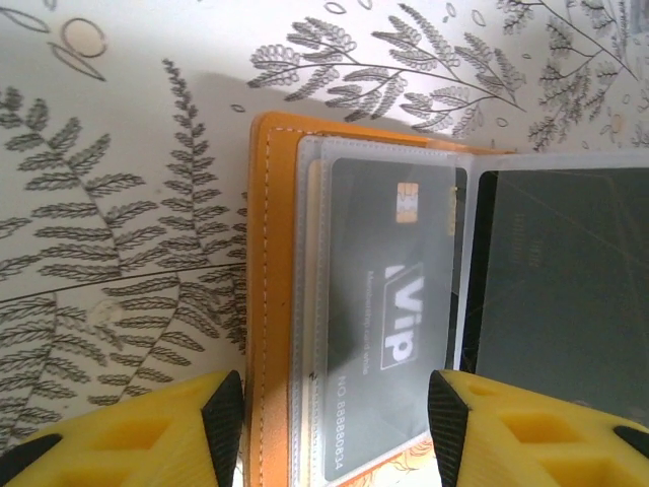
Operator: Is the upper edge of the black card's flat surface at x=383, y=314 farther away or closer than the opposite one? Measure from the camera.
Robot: Closer
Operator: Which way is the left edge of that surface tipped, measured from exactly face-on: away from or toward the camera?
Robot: Toward
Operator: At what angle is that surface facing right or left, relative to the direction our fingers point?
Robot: 33° right
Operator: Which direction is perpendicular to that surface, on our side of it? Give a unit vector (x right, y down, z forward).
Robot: [0.52, 0.16, -0.84]
